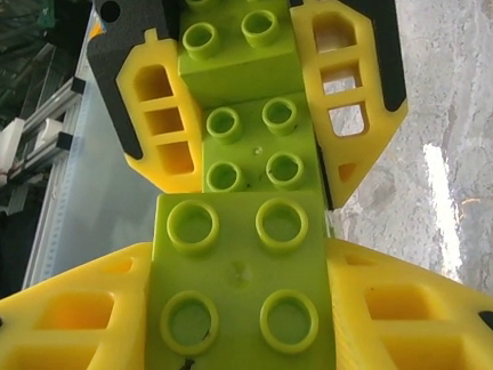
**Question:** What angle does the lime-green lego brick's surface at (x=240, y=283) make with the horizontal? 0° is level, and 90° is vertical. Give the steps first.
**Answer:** Normal (right, down, forward): x=-0.03, y=-0.42, z=-0.91
Up: x=-0.74, y=-0.23, z=-0.64
Result: 46 degrees

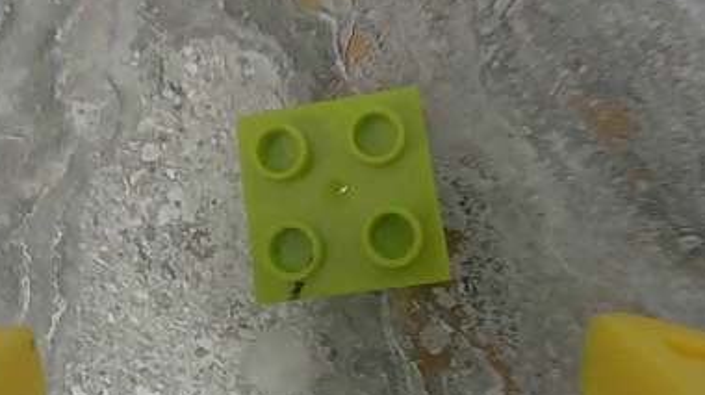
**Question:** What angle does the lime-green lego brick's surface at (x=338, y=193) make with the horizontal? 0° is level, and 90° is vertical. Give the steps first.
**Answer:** Normal (right, down, forward): x=-0.09, y=-0.04, z=-1.00
Up: x=-0.13, y=-0.06, z=-0.99
Result: 3 degrees

